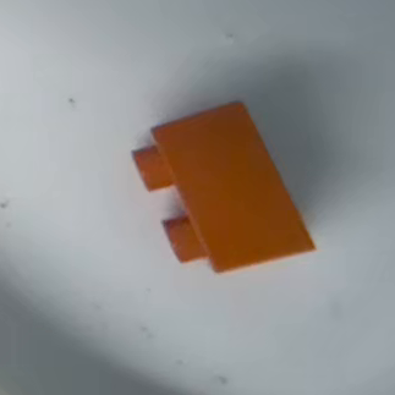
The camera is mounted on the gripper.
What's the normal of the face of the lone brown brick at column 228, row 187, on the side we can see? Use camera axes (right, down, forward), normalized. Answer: (0.08, -0.06, -1.00)
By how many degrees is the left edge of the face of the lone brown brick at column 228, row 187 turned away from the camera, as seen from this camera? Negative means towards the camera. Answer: -6
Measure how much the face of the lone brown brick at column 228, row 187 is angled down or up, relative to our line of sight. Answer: Up by 4°.
